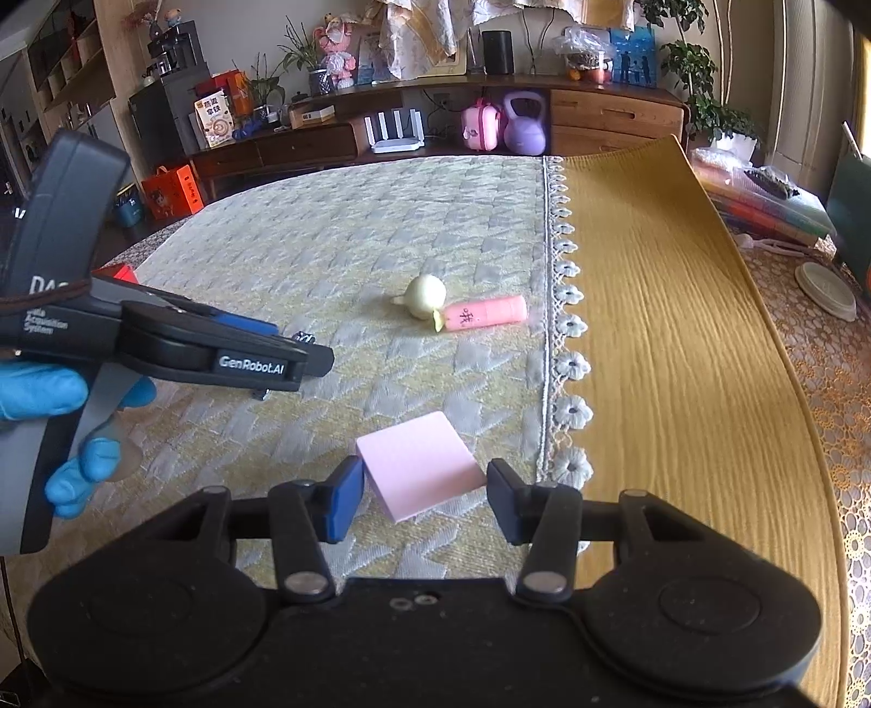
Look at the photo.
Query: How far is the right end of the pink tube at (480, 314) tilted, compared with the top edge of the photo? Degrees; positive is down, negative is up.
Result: -9
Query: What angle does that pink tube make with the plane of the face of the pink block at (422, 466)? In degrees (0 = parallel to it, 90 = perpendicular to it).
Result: 10°
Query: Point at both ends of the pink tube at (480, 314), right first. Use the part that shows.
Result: (526, 307) and (434, 321)
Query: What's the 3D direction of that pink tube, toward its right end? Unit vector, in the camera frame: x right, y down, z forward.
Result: (0.99, -0.16, 0.04)
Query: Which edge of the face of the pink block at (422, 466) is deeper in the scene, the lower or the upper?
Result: upper
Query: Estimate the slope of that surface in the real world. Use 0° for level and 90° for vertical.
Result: 11°
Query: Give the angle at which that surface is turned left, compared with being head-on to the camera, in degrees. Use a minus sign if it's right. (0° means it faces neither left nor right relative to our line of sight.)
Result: -3
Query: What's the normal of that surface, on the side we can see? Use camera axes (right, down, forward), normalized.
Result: (0.07, -0.75, -0.66)
